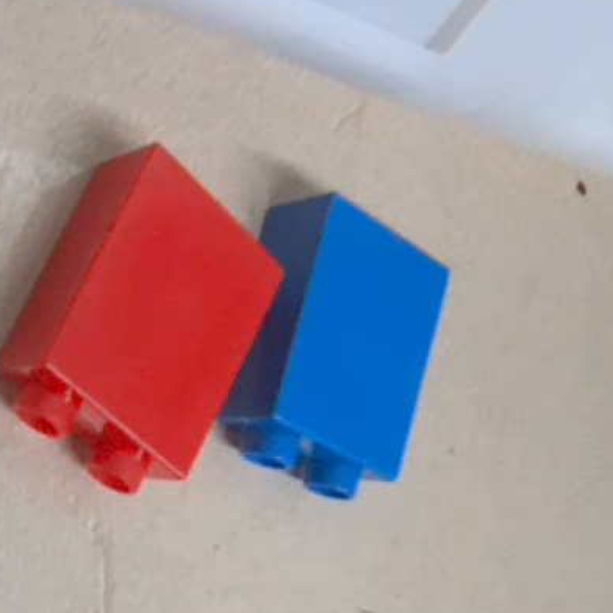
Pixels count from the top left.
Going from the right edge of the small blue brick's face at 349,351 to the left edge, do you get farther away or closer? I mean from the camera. Closer.
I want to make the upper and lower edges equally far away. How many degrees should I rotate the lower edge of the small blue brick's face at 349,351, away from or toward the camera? Turn it 5 degrees away from the camera.
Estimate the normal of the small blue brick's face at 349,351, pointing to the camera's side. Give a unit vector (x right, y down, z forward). [0.69, -0.09, -0.72]
